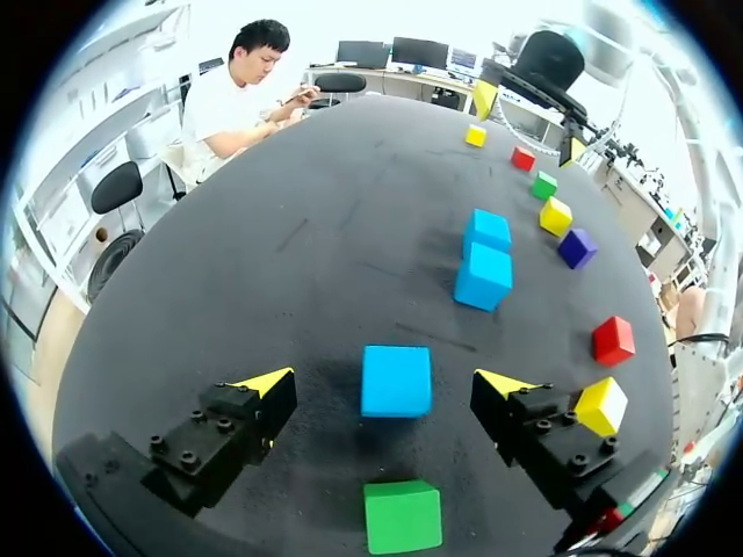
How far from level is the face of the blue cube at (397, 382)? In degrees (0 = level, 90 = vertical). 1°
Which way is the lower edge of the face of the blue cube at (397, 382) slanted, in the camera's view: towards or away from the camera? Towards the camera
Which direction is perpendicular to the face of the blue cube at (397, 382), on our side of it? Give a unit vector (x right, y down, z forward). x=0.04, y=-0.60, z=-0.80
